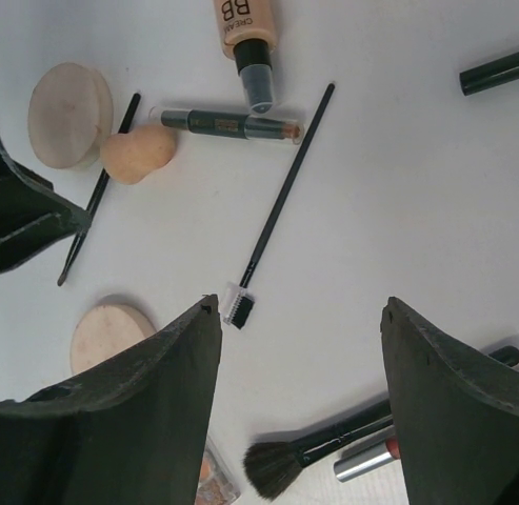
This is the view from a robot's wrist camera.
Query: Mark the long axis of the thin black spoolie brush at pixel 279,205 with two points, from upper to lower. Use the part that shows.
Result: 333,83 and 226,323
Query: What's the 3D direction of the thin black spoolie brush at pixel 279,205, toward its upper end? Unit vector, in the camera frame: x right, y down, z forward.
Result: (0.39, -0.89, -0.23)
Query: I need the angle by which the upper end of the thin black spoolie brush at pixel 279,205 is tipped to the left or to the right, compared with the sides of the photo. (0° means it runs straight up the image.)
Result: 24° to the right
